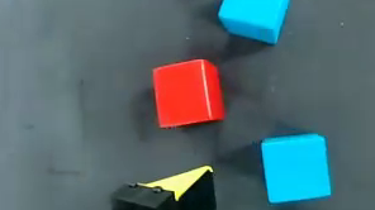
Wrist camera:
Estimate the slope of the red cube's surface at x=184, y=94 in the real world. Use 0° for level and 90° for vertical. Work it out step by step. Normal (right, down, forward): (-0.36, -0.04, -0.93)
Up: (-0.35, -0.03, -0.94)
Result: 1°
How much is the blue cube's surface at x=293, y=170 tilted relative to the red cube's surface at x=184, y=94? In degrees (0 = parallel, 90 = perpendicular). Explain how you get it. Normal (right, down, forward): (-0.36, -0.06, -0.93)
Other normal: (-0.36, -0.04, -0.93)
Result: 1°
